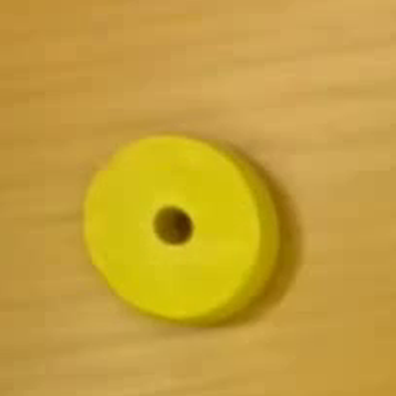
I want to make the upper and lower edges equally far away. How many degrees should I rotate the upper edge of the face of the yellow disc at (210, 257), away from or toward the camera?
Turn it 3° toward the camera

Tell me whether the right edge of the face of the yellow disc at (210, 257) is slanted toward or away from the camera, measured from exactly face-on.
Toward

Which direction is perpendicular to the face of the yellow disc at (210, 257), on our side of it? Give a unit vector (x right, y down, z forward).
(-0.42, -0.08, -0.90)

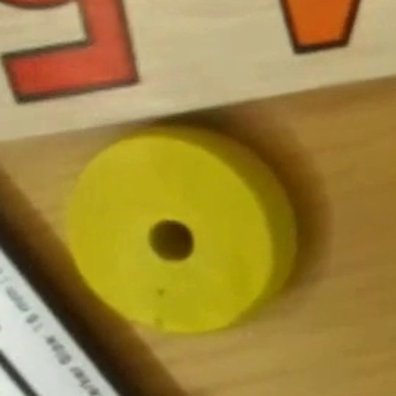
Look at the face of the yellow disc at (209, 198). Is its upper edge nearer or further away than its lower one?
Nearer

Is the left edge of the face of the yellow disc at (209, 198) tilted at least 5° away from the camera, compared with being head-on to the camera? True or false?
True

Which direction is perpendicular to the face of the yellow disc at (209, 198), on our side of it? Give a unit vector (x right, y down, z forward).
(-0.46, 0.24, -0.85)

